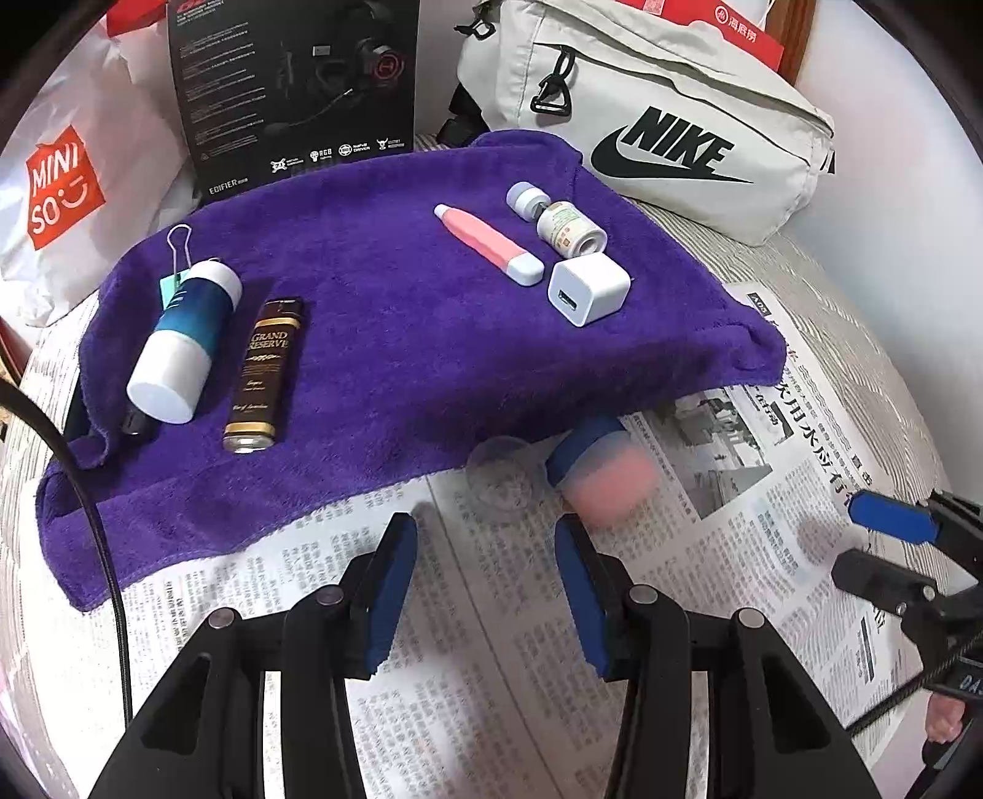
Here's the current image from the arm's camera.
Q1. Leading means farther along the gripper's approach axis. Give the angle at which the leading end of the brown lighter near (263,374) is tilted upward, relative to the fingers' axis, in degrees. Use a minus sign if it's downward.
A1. 47

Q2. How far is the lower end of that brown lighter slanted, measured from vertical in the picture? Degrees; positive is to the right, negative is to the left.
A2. -13

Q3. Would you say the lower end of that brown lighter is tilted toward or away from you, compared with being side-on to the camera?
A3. toward me

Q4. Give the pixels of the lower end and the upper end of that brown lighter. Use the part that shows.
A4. (248,456) and (286,294)

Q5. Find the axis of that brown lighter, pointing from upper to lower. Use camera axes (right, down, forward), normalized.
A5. x=0.13, y=0.84, z=-0.53

